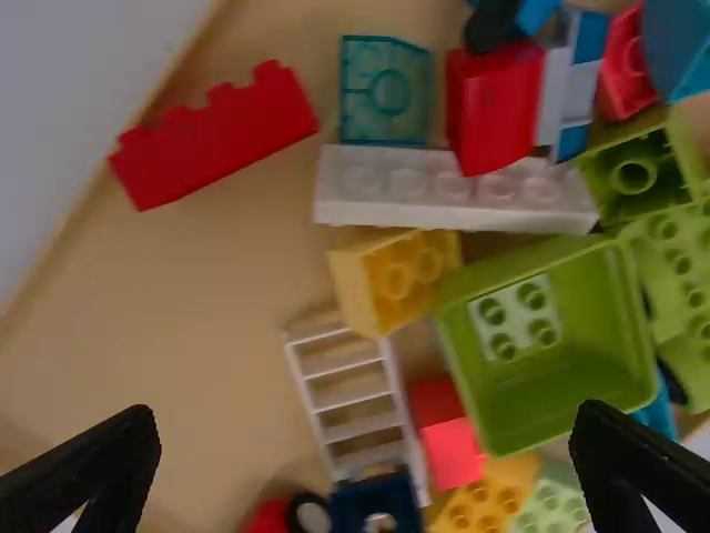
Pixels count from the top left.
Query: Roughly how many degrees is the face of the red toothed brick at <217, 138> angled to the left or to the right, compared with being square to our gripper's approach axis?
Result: Left by 1°
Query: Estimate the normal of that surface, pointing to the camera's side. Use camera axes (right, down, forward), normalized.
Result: x=-0.03, y=0.24, z=-0.97
